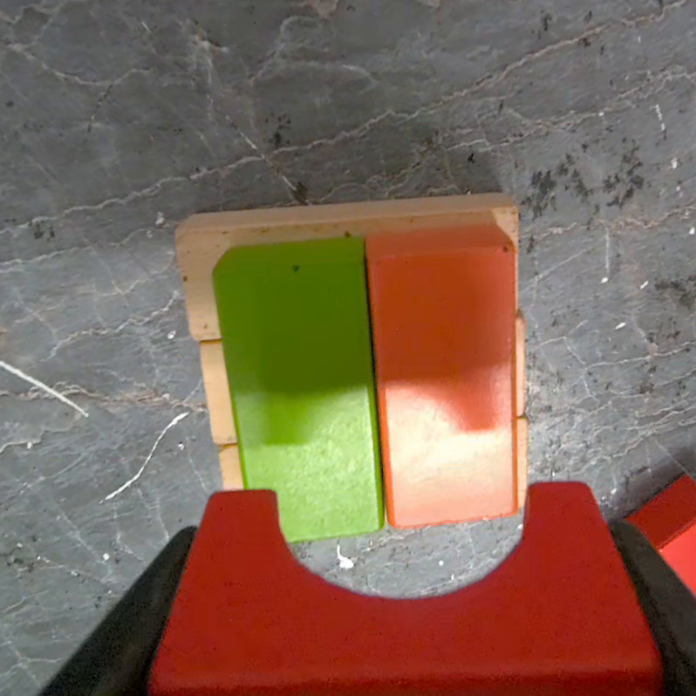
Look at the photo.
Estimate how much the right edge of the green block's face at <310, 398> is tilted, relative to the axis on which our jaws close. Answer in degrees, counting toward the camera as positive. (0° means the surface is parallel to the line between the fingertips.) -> -4
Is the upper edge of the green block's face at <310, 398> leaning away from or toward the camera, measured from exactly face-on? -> toward
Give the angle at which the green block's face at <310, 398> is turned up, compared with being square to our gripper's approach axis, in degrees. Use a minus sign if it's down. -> 11
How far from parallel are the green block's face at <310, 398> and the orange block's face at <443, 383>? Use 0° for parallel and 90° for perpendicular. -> 1 deg
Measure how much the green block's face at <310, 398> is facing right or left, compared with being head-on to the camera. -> left by 4 deg
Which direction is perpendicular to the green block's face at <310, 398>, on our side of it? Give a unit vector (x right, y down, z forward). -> x=-0.01, y=0.43, z=-0.90
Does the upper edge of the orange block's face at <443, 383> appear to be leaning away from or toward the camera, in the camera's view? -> toward
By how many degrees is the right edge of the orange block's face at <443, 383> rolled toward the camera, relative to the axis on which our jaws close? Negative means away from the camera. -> -3
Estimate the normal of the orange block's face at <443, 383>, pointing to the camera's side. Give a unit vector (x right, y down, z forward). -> x=-0.03, y=0.44, z=-0.90
